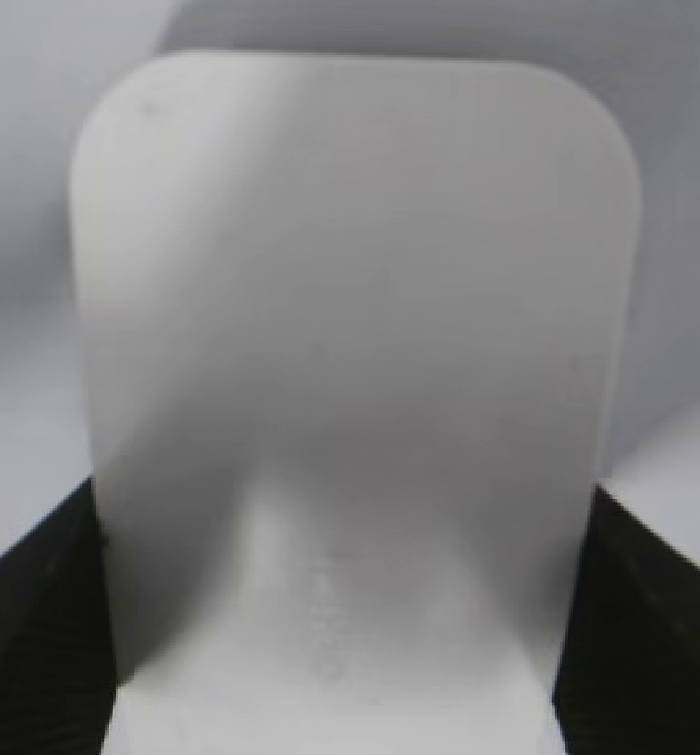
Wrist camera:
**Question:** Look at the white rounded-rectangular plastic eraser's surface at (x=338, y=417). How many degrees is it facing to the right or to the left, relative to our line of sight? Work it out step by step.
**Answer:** Normal (right, down, forward): (-0.03, 0.35, -0.94)
Result: 3 deg left.

